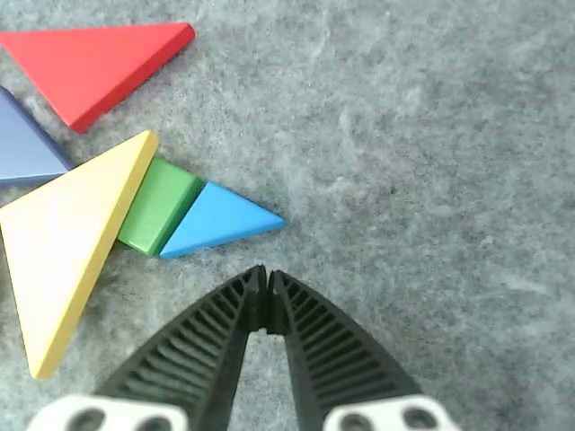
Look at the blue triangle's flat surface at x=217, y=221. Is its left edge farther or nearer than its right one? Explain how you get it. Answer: Normal (right, down, forward): [-0.15, -0.27, -0.95]
Result: Farther.
